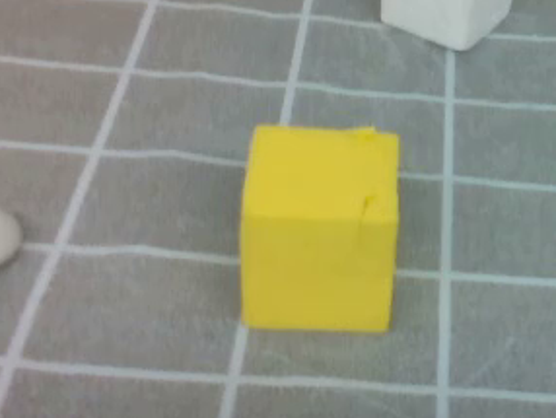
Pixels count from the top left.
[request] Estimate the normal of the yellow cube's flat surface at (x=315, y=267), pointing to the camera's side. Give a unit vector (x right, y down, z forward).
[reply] x=-0.08, y=0.63, z=-0.77
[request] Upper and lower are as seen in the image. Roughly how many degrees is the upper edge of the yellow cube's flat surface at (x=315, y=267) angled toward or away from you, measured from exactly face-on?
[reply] Toward by 42 degrees.
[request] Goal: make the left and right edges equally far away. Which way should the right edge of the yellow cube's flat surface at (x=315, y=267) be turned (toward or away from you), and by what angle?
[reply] Turn it away from me by 4 degrees.
